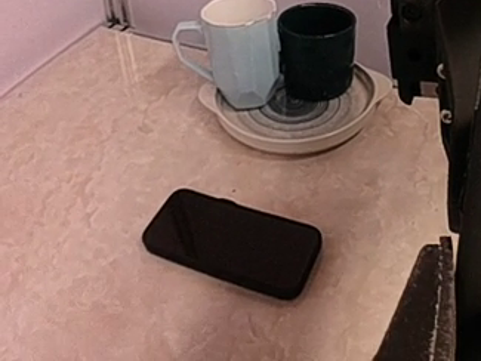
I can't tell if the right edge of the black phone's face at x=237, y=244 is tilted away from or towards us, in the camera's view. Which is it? towards
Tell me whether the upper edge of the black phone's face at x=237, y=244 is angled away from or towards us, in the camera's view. away
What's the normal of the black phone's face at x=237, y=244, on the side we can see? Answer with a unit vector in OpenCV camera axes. x=-0.16, y=-0.70, z=-0.70
